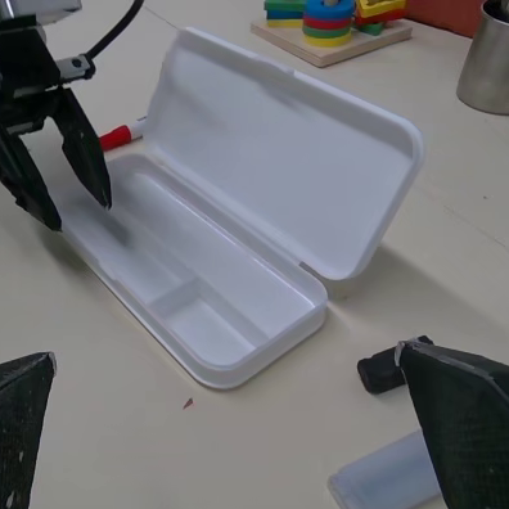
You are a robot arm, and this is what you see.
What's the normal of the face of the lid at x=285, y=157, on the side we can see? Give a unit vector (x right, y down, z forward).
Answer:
[-0.64, 0.10, -0.76]
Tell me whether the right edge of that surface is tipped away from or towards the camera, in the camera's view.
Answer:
towards the camera
